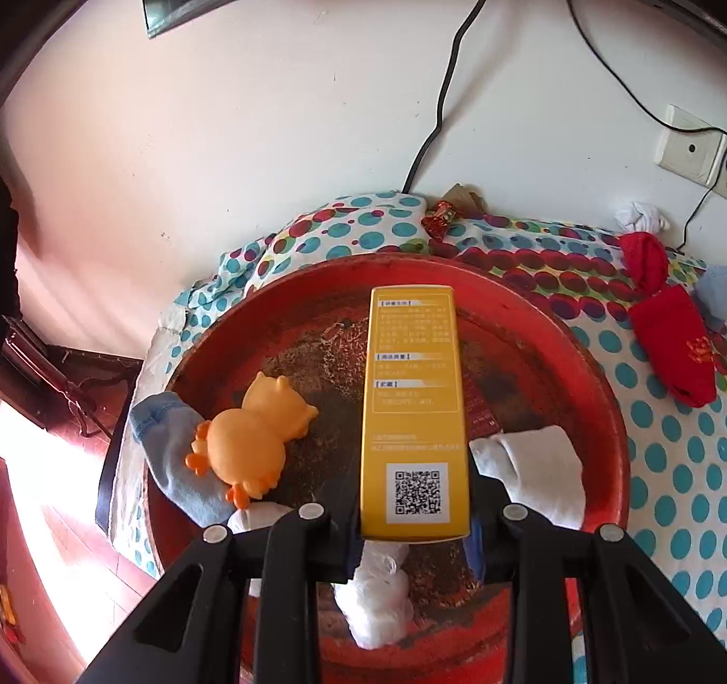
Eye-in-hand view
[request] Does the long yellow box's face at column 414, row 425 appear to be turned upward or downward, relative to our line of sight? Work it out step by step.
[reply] Normal (right, down, forward): (-0.12, -0.51, -0.85)
Result: upward
